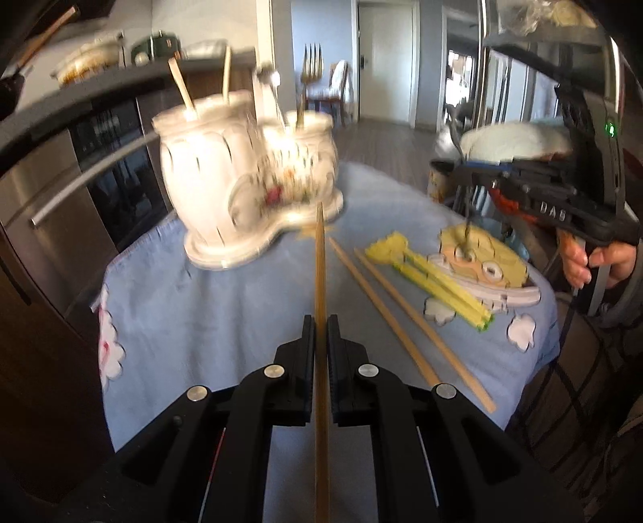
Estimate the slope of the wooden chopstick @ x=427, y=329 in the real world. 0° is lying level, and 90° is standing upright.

0°

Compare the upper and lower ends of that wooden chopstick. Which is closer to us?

lower

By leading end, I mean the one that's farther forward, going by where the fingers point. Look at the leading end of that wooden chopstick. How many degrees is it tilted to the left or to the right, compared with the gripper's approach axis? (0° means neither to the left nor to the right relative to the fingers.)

29° left

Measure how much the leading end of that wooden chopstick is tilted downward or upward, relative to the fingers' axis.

27° up

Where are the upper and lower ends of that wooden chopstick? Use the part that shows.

x=354, y=250 and x=494, y=410

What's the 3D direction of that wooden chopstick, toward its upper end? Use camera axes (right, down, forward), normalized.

[-0.46, -0.59, 0.66]

